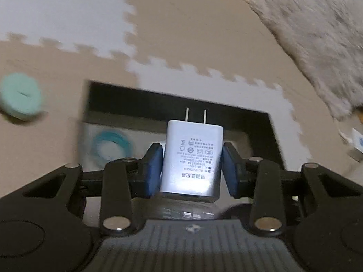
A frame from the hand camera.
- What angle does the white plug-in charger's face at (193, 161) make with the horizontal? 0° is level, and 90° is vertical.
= 25°.
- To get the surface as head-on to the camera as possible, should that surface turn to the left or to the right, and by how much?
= Turn it to the left by 5°.
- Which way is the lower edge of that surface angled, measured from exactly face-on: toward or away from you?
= Toward me.
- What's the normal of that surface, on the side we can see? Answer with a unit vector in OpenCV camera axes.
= [0.05, -0.30, -0.95]
